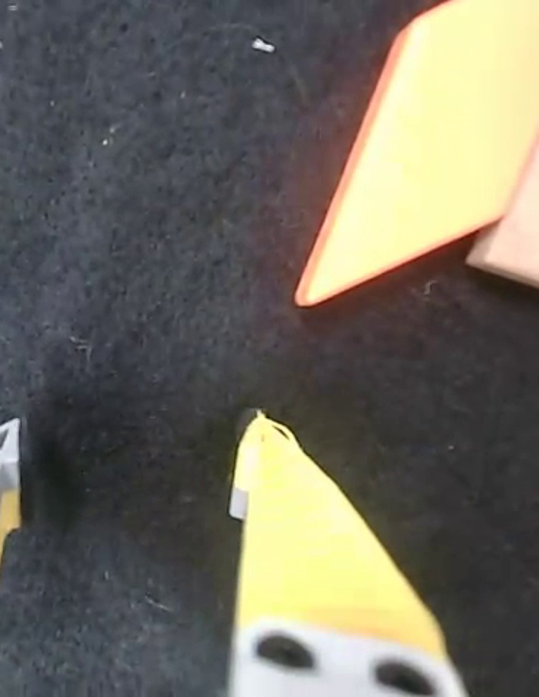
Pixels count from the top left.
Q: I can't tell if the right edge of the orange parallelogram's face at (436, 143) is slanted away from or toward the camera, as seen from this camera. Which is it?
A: away
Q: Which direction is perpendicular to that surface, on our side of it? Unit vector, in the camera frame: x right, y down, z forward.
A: (0.15, 0.09, -0.98)
